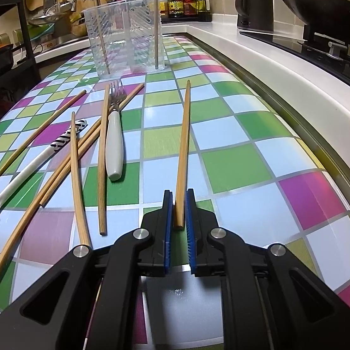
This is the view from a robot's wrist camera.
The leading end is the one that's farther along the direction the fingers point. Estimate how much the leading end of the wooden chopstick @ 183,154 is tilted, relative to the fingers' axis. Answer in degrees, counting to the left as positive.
-5
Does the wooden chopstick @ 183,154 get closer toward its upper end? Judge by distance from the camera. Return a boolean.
false
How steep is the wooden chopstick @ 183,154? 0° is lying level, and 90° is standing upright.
0 degrees
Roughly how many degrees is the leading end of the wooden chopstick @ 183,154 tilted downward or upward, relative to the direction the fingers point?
upward by 26 degrees
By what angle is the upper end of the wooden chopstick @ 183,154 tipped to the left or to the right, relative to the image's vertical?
to the right by 4 degrees
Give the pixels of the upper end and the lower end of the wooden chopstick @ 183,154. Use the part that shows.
188,80 and 178,229
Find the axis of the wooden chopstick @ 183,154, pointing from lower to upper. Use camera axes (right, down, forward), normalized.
x=0.08, y=-0.75, z=0.66
